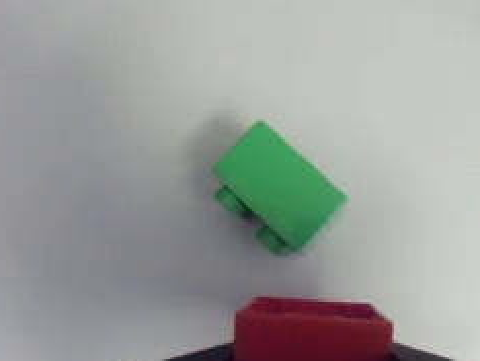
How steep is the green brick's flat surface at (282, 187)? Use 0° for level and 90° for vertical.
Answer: 1 degree
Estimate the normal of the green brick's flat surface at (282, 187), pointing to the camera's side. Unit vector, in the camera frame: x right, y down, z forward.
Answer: x=-0.19, y=-0.20, z=-0.96
